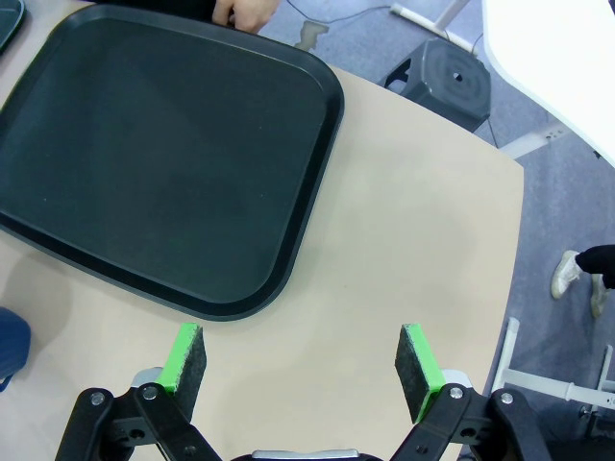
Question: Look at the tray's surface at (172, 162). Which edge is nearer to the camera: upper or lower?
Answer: The lower edge.

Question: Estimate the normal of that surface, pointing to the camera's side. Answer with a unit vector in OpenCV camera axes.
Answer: x=0.20, y=-0.14, z=-0.97

